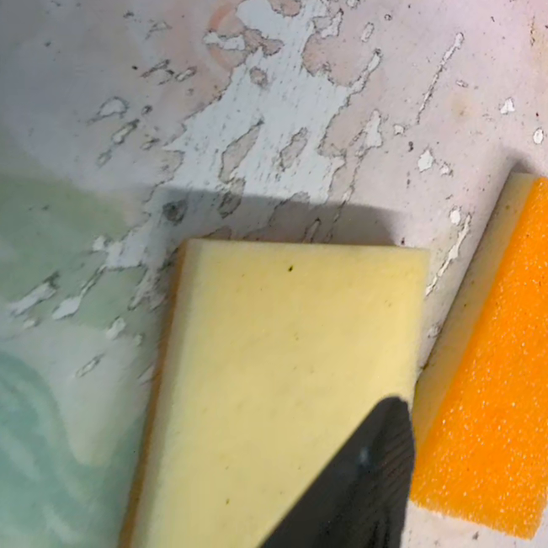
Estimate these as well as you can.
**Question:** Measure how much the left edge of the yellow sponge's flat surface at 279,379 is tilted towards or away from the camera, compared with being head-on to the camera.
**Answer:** towards by 26 degrees

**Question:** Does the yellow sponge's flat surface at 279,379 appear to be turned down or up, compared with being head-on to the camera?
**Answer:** down

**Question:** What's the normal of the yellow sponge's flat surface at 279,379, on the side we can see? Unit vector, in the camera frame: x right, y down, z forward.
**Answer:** [0.40, 0.13, -0.91]

